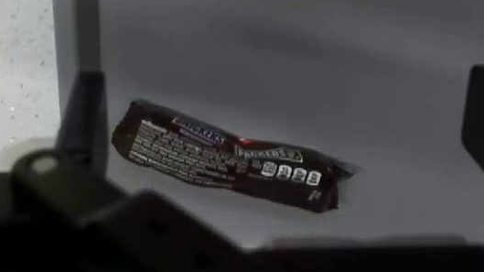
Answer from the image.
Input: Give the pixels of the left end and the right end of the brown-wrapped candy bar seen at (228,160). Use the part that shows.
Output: (115,126) and (349,196)
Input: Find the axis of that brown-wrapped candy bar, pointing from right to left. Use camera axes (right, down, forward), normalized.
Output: x=-0.93, y=-0.27, z=-0.26
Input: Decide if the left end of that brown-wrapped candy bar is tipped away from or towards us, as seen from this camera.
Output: towards
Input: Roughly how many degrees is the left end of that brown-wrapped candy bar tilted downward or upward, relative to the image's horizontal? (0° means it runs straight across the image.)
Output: up by 17 deg
